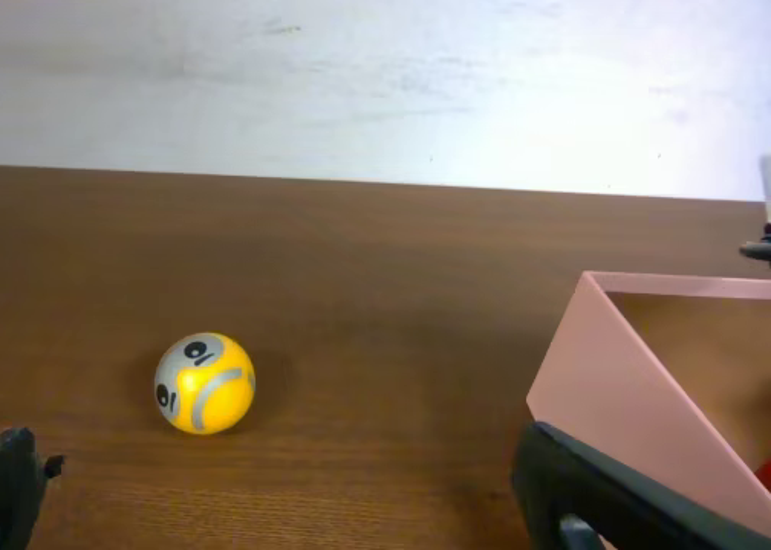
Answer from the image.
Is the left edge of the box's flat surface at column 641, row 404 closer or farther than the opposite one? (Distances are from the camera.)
farther
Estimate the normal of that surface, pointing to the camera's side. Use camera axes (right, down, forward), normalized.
[-0.98, -0.05, -0.18]
